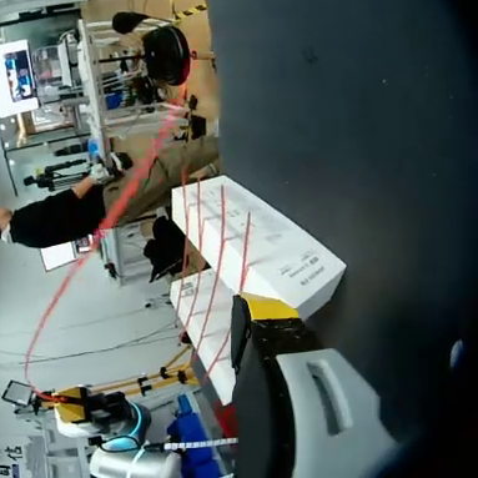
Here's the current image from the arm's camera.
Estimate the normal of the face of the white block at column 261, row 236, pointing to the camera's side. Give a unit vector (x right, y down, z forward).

(0.13, -0.79, -0.61)

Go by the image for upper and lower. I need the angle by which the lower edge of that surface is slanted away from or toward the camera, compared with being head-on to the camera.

53 deg toward.

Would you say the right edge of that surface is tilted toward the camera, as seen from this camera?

No.

